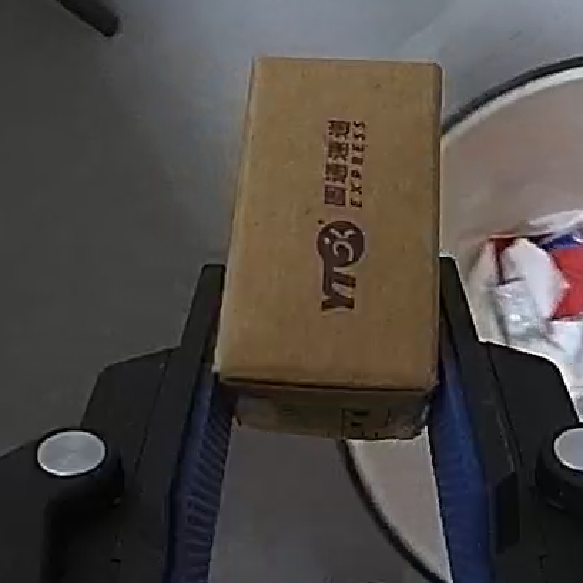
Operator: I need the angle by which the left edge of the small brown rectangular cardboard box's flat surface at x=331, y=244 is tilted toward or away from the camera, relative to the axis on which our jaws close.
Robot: 1° away
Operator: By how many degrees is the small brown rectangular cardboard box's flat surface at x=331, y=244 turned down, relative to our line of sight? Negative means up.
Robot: -22
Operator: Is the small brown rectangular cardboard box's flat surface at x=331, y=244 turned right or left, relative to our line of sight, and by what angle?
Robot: 0°
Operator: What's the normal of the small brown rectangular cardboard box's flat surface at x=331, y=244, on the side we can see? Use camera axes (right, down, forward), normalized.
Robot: [-0.04, -0.32, -0.95]
